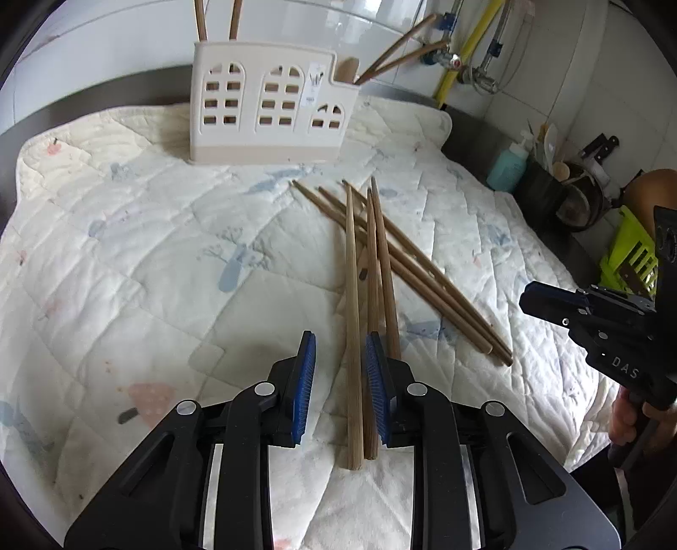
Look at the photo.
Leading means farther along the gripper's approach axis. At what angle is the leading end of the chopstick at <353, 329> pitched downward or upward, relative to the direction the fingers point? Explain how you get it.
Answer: Ends: upper <348, 186>; lower <355, 470>
Axis, lower to upper (right, down, forward): x=0.01, y=-0.76, z=0.65
Fingers: x=0.00, y=-0.27, z=0.96
Result: up by 34 deg
